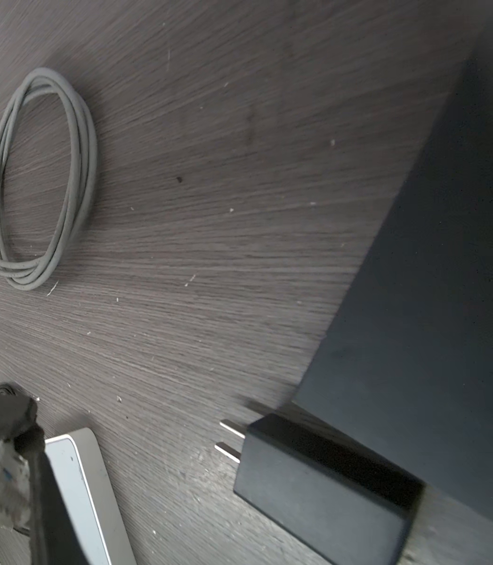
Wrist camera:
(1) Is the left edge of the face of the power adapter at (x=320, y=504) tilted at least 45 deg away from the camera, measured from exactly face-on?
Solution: no
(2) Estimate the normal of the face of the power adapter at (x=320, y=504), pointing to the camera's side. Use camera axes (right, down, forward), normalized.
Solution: (-0.42, 0.02, -0.91)
